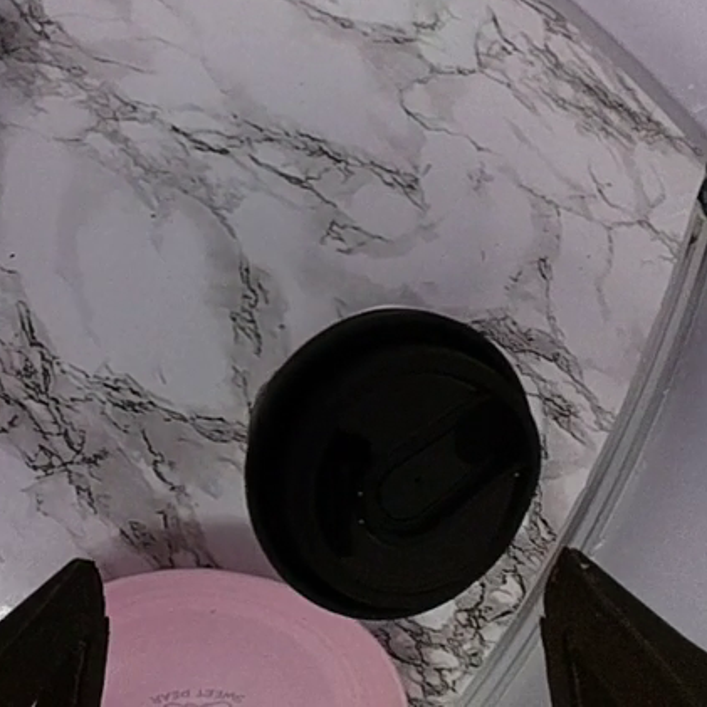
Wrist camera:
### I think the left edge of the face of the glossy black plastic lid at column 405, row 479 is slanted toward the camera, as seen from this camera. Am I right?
yes

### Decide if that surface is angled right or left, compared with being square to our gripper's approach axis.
right

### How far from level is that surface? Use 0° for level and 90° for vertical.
5°

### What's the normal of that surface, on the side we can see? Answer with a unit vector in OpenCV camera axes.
x=0.26, y=0.06, z=-0.96

